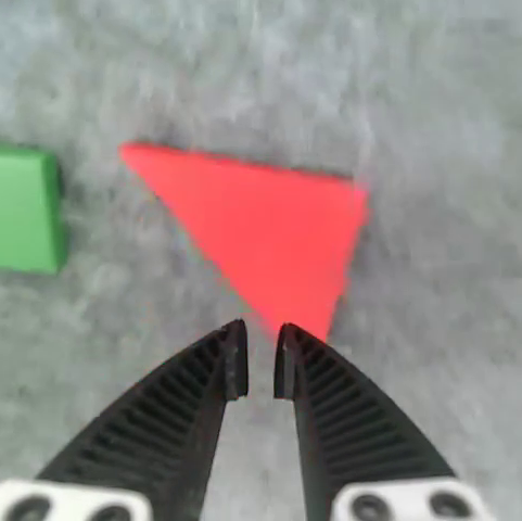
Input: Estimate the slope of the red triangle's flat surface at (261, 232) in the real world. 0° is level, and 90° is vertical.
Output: 2 degrees
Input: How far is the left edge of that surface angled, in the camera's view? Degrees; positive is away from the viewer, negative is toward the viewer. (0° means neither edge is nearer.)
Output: 2
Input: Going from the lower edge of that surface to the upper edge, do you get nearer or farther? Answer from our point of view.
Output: nearer
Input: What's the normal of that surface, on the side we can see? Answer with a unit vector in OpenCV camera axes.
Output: [-0.04, 0.43, -0.90]
